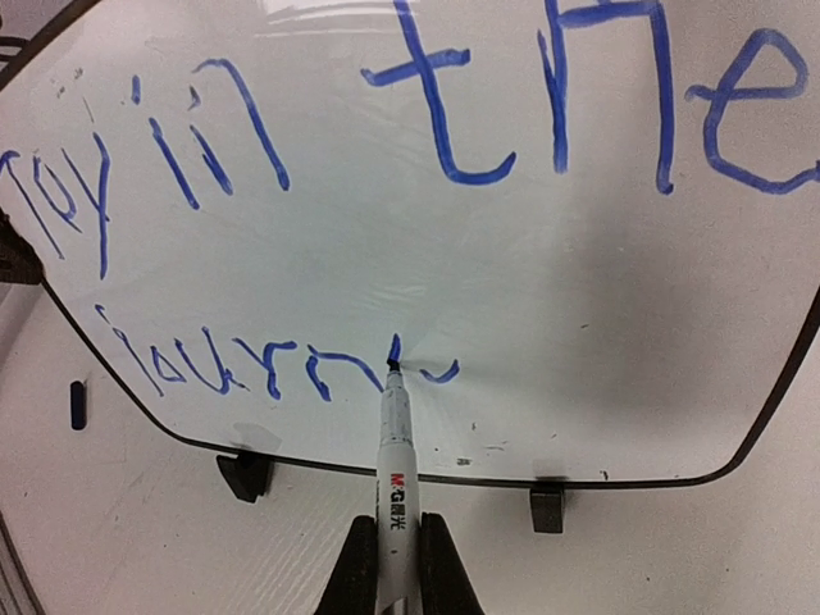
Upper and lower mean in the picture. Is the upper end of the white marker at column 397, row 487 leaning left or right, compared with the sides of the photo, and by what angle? 0 degrees.
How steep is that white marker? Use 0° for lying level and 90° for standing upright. 31 degrees.
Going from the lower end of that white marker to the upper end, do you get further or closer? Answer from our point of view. Further.
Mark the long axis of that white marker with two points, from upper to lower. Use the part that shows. column 398, row 361 and column 397, row 613
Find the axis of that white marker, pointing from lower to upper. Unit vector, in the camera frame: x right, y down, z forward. (-0.02, -0.49, 0.87)
